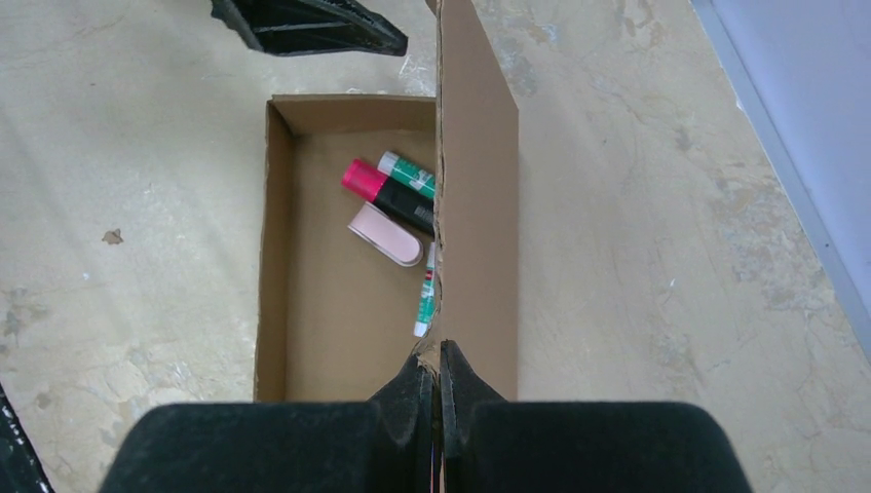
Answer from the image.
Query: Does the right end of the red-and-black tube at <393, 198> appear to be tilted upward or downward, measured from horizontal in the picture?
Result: Down
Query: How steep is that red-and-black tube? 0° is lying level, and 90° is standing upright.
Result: 4°
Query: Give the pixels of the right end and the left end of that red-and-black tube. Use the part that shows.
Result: <438, 225> and <347, 169>
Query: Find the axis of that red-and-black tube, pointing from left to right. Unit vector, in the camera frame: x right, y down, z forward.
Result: (0.85, 0.52, -0.04)
